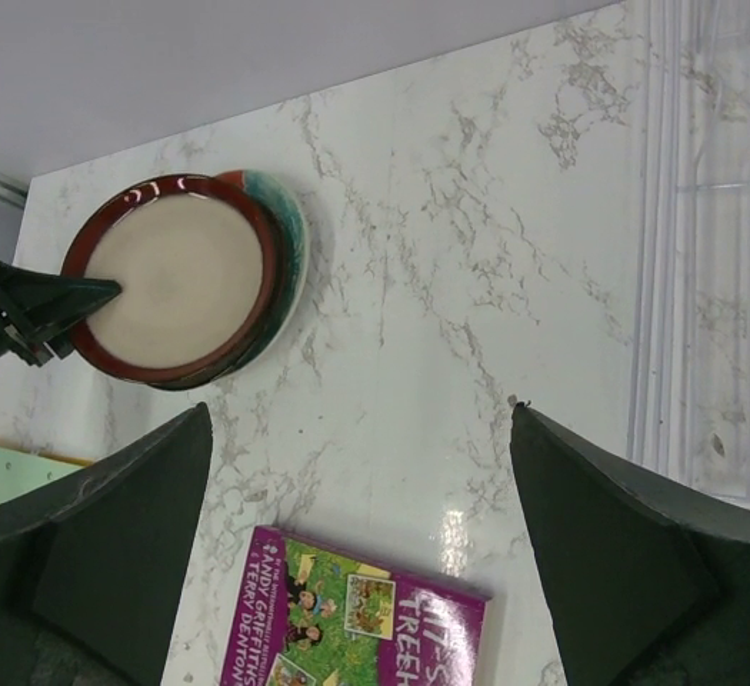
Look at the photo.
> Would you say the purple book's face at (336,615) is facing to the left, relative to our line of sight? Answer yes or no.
yes
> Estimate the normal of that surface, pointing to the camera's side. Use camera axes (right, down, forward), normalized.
(-0.45, -0.24, -0.86)
